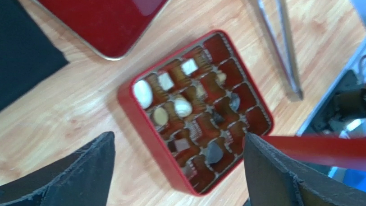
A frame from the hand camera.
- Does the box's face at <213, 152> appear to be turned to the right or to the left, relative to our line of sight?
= Right.
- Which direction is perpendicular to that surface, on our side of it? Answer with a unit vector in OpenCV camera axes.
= [0.39, -0.22, -0.90]
